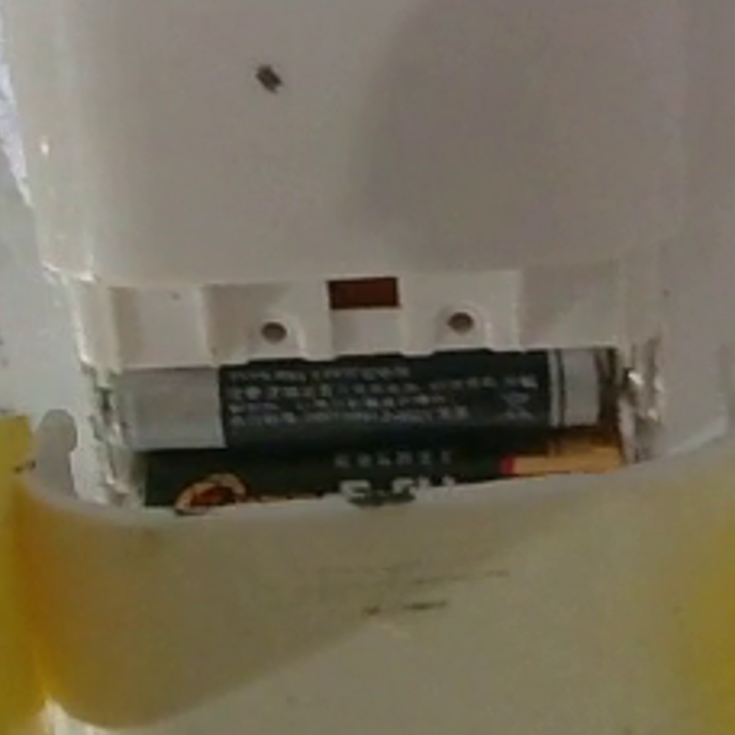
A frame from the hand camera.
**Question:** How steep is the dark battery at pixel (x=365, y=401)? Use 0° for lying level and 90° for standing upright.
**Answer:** 0°

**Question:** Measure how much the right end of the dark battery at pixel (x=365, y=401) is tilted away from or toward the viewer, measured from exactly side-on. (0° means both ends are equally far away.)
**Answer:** 3° toward

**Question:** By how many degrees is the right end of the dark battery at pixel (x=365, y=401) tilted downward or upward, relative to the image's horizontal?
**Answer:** 2° up

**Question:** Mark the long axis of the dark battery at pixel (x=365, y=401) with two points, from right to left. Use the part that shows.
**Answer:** (x=616, y=390) and (x=111, y=411)

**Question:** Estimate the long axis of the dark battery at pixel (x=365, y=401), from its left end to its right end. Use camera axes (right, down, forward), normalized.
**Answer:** [1.00, -0.04, -0.05]

